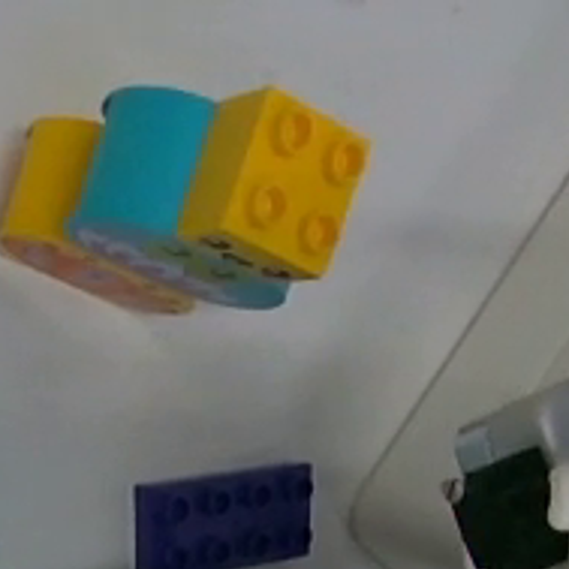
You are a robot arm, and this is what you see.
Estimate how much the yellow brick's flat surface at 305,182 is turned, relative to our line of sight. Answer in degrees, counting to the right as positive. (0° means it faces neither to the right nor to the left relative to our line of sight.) 37
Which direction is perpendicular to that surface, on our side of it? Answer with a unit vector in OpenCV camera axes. (0.60, -0.03, -0.80)
